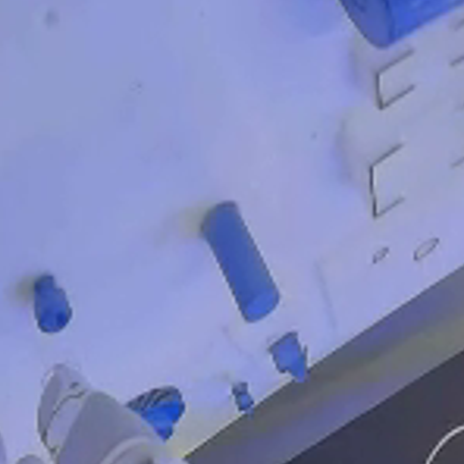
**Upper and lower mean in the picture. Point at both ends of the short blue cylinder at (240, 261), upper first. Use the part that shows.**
(214, 208) and (264, 315)

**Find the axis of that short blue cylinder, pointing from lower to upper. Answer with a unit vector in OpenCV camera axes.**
(-0.42, -0.71, 0.56)

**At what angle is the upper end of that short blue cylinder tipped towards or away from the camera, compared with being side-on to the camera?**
31° away

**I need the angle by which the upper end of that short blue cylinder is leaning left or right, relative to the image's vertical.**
25° left

